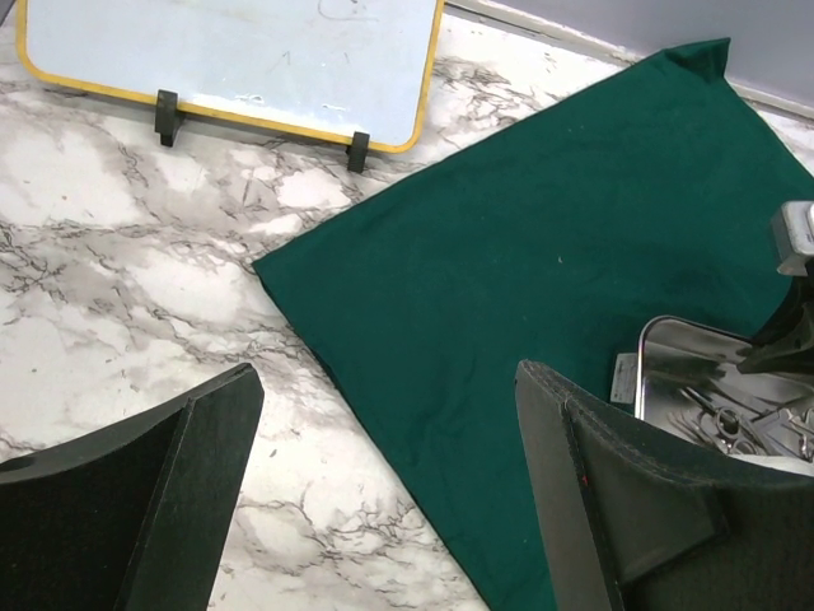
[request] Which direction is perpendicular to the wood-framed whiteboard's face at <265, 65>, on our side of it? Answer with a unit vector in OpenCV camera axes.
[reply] [0.16, 0.18, -0.97]
